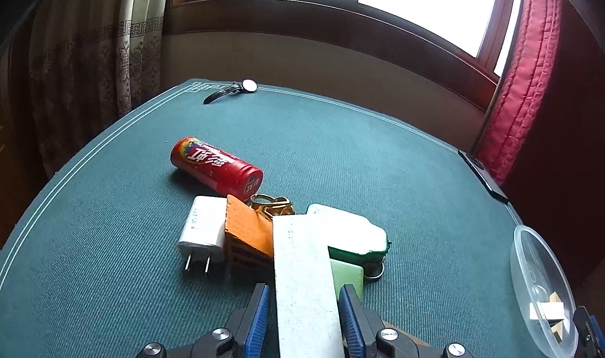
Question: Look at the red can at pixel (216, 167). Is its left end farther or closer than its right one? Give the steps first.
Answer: Ends: left (173, 146); right (258, 189)
Axis, right to left (right, down, forward): x=-0.87, y=-0.42, z=0.28
Result: farther

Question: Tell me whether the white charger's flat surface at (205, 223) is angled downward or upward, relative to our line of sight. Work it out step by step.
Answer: Normal (right, down, forward): x=0.17, y=-0.80, z=-0.58
Result: up

